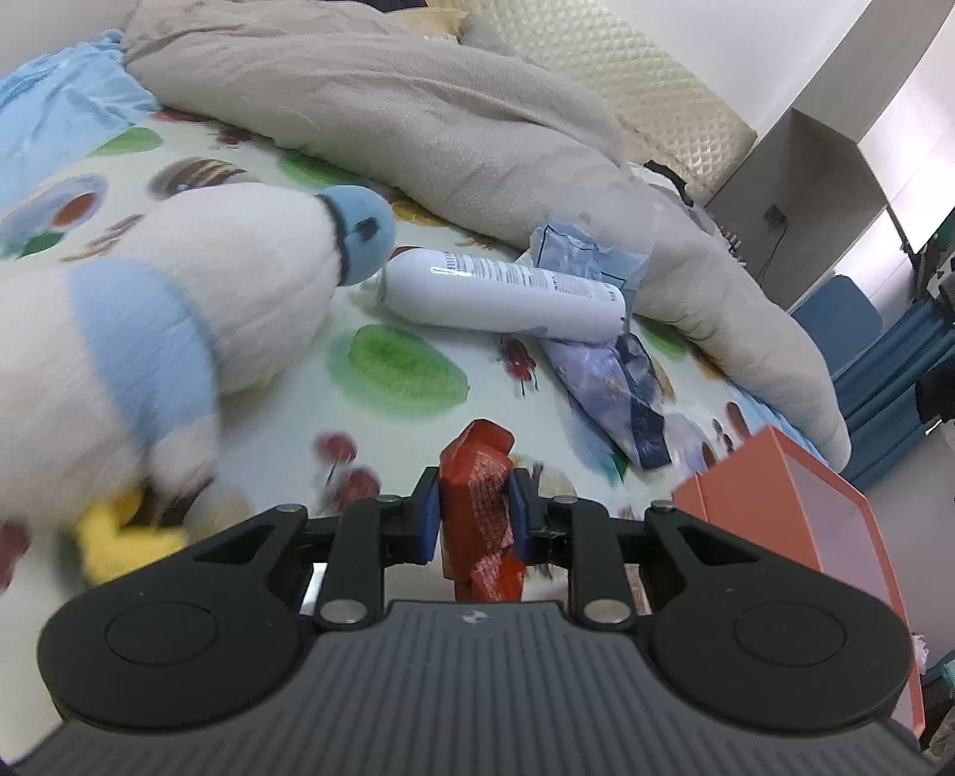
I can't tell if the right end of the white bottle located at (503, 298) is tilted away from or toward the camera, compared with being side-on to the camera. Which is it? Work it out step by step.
Ends: right (626, 320); left (379, 280)
Axis, left to right (right, down, forward): x=0.90, y=0.06, z=0.42
Result: Away.
